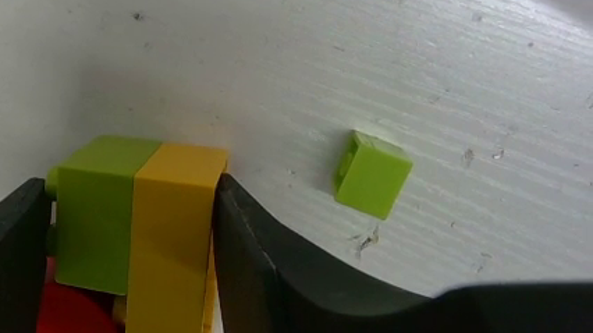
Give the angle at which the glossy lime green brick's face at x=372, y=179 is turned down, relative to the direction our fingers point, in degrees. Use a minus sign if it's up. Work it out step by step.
Normal (right, down, forward): [0.01, 0.25, -0.97]
Fingers: [-0.16, -0.82, 0.55]
Result: -40
